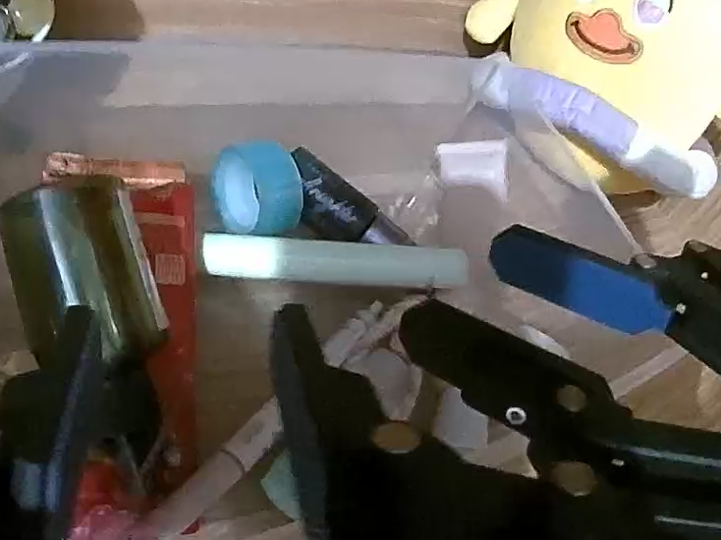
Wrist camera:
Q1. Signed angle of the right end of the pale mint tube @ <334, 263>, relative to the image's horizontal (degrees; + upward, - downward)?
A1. -4

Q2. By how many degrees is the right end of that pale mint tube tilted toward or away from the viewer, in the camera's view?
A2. 11 degrees away

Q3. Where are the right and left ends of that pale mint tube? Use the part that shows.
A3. <467, 271> and <200, 252>

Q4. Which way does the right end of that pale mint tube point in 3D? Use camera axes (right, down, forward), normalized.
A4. x=0.97, y=0.07, z=0.22

